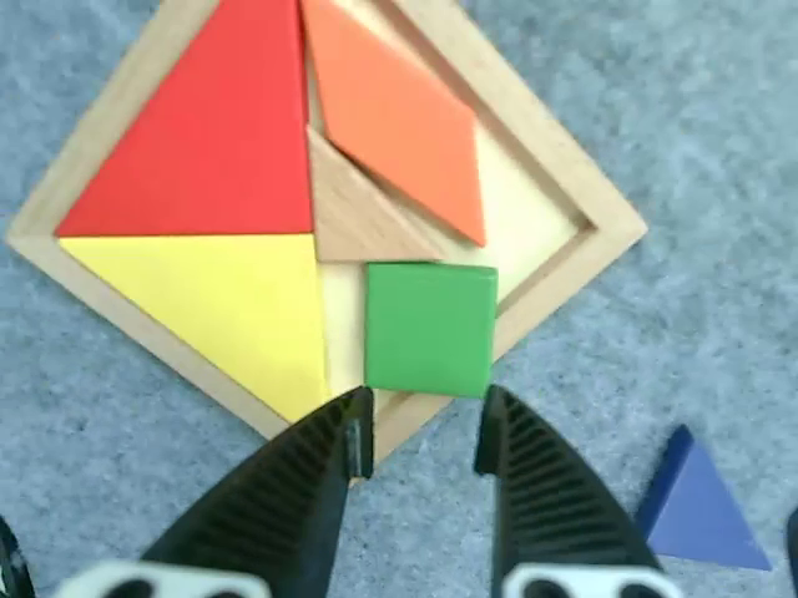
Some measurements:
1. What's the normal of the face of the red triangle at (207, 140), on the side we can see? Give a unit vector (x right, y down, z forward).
[-0.06, 0.37, -0.93]
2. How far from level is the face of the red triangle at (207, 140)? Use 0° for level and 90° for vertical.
1°
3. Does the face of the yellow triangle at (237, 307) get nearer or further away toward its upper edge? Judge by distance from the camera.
nearer
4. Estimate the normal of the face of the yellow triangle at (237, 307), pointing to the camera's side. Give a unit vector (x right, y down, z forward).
[-0.04, 0.41, -0.91]
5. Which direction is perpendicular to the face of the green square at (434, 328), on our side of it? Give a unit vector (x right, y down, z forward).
[-0.14, 0.32, -0.94]
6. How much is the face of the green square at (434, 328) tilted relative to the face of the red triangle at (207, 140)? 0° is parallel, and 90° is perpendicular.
6°
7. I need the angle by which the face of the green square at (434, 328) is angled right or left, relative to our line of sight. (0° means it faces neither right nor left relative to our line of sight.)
5° left
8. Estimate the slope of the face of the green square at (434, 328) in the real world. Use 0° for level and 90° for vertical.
7°
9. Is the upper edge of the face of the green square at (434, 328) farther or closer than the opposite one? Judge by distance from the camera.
closer
